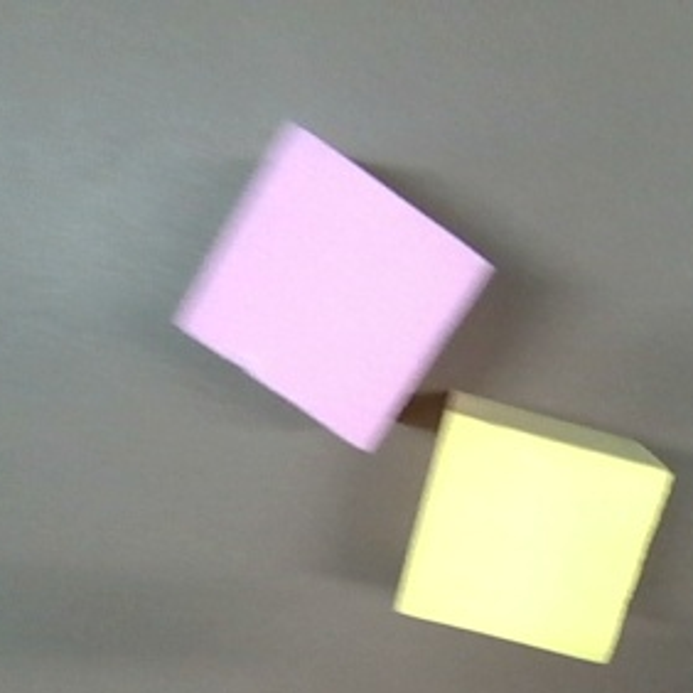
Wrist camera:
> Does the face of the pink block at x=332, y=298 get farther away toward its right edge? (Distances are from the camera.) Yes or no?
no
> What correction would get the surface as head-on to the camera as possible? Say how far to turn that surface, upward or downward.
turn it up by 2 deg
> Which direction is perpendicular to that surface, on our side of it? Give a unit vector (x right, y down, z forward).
[-0.14, 0.08, -0.99]
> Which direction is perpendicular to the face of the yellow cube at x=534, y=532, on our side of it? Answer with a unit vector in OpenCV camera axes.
[-0.13, 0.06, -0.99]
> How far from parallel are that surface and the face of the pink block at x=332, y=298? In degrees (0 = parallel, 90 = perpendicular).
2 deg
